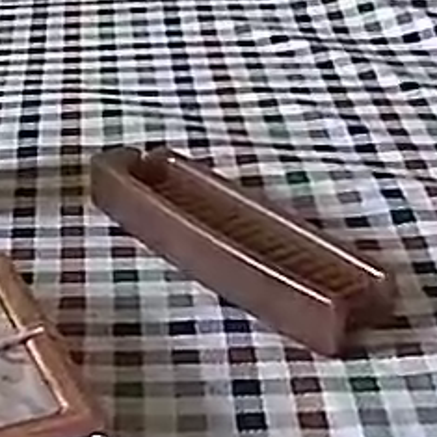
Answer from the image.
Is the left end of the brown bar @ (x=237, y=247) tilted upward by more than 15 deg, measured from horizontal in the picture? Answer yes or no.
yes

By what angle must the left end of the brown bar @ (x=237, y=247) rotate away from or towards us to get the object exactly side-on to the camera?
turn it 42 deg towards us

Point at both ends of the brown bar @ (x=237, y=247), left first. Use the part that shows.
(x=90, y=161) and (x=382, y=336)

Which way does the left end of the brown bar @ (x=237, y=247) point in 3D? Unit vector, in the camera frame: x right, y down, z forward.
x=-0.64, y=-0.37, z=0.67

